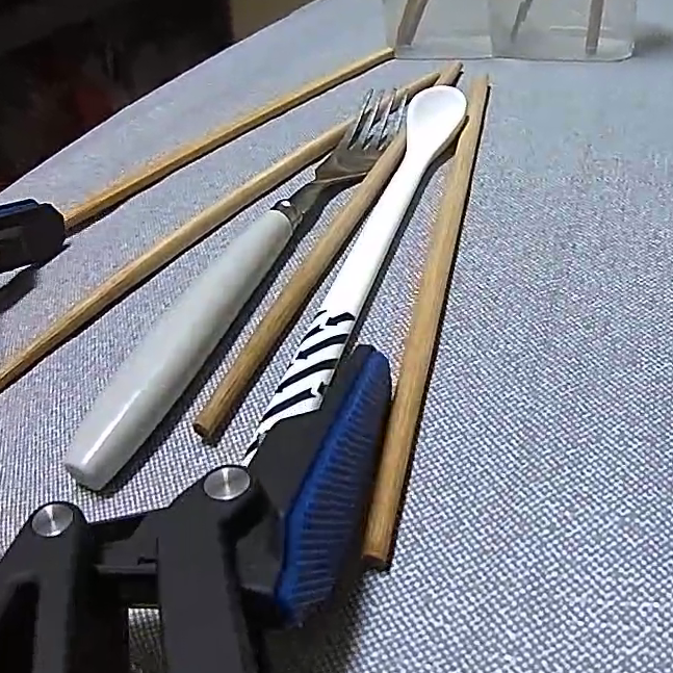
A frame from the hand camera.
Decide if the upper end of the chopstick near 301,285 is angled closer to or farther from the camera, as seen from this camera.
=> Farther from the camera.
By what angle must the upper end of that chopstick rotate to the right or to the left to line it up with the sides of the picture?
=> Turn it to the left by 35 degrees.
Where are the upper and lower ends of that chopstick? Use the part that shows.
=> 410,135 and 200,439
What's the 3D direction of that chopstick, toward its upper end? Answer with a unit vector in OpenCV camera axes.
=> x=0.38, y=-0.65, z=0.66
